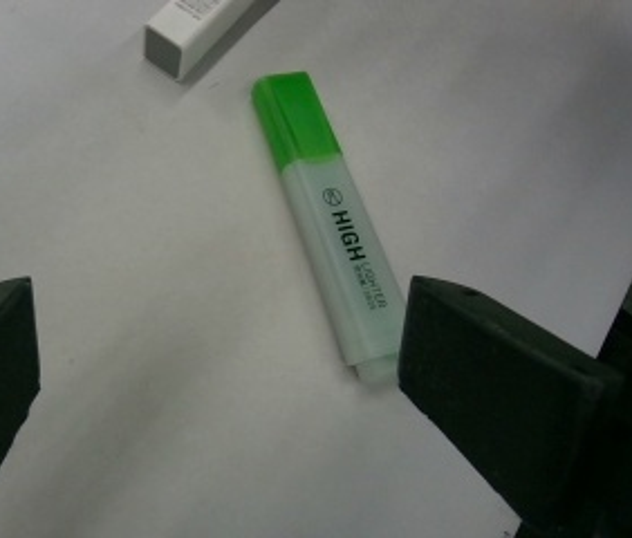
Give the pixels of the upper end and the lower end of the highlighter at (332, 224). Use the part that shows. (274, 73) and (390, 378)
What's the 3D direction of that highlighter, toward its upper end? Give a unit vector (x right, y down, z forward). (-0.32, -0.92, 0.24)
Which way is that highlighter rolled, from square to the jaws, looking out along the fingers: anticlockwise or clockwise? anticlockwise
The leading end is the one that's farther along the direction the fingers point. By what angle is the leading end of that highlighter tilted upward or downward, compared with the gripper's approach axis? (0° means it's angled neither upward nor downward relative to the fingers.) 54° upward
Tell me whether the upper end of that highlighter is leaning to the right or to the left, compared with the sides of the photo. to the left
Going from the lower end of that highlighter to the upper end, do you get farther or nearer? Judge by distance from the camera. farther
